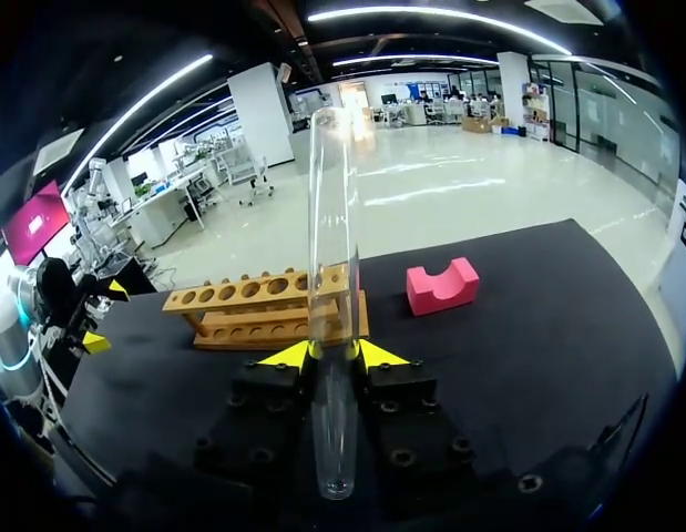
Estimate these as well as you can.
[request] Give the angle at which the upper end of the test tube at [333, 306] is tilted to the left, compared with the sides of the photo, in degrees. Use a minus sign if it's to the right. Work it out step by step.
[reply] Ends: upper [334, 108]; lower [336, 499]
Result: 0
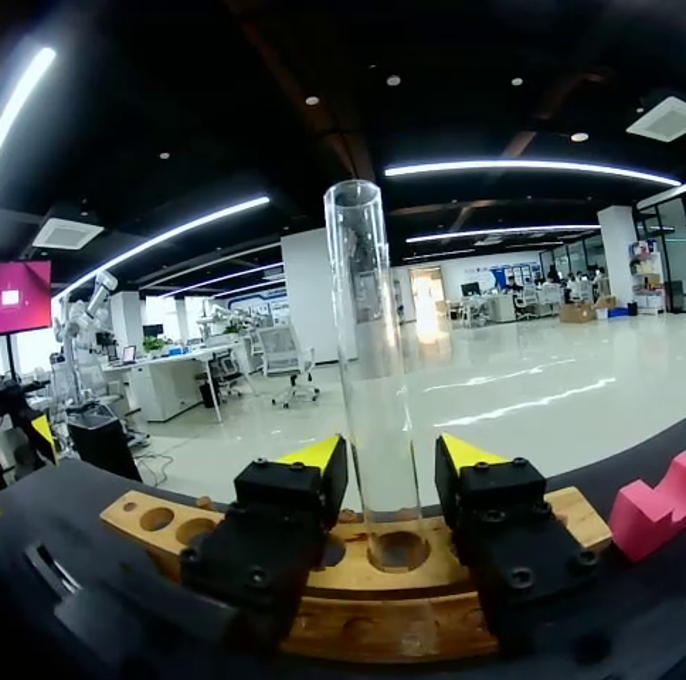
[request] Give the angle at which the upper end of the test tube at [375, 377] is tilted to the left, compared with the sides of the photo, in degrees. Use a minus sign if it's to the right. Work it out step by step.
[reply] Ends: upper [356, 180]; lower [402, 571]
Result: 7
